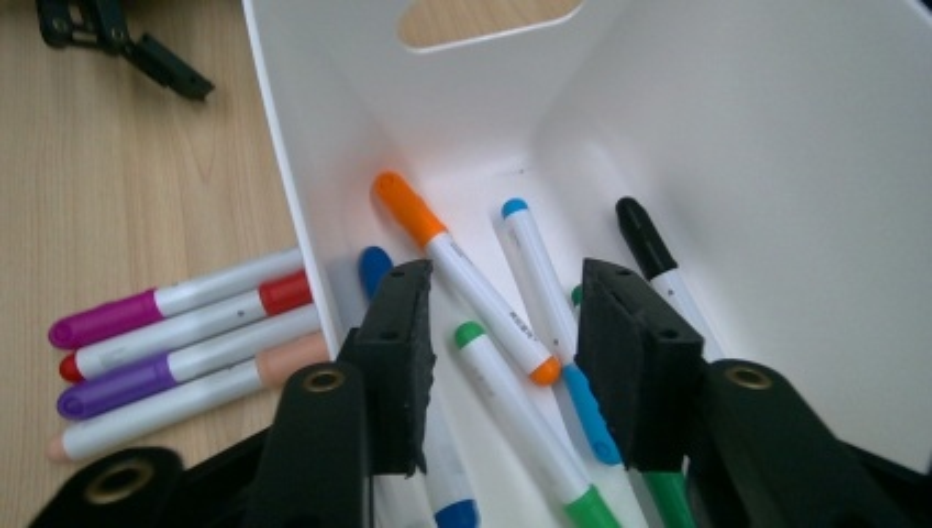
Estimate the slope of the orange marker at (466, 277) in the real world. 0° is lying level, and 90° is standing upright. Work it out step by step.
Ends: upper (380, 175); lower (553, 381)
Axis, lower to upper (right, down, forward): (-0.63, -0.76, 0.15)
Up: (0.07, -0.38, -0.92)
Result: 6°

